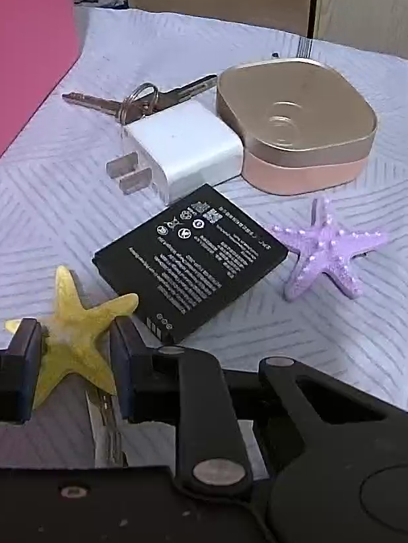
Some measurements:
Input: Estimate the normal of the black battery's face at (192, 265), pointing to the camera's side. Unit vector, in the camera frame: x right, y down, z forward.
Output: x=0.04, y=-0.58, z=-0.82
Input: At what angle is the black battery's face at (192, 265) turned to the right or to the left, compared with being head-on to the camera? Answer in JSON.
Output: {"direction": "right", "degrees": 1}
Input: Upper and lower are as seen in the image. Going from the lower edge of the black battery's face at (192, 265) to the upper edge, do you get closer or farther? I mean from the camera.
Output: farther
